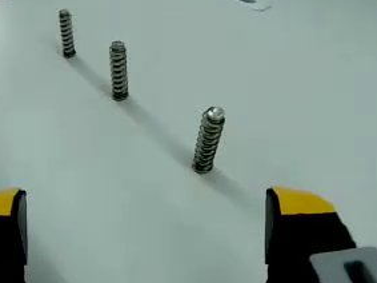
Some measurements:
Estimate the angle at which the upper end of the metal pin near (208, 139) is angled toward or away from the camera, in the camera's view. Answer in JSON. {"direction": "toward", "degrees": 45}
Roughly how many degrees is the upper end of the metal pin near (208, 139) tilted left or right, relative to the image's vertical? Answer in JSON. {"direction": "right", "degrees": 14}
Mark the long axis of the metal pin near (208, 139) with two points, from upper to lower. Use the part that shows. (216, 106) and (199, 173)
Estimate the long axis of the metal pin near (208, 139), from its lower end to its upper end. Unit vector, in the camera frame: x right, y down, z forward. x=0.12, y=-0.69, z=-0.71
